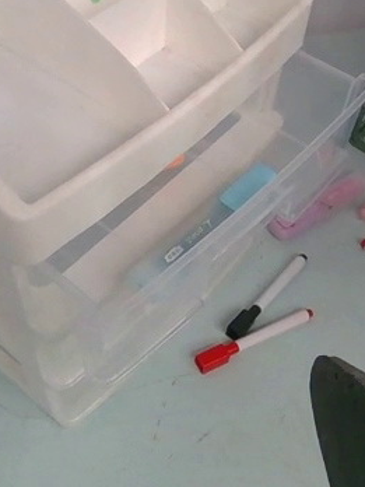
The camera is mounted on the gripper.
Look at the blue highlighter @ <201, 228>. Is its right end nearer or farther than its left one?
farther
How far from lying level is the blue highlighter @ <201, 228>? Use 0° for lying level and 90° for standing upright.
6°
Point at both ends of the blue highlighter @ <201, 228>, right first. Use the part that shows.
<271, 167> and <133, 287>
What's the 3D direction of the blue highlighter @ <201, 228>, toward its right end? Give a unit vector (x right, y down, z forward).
(0.69, -0.60, 0.40)
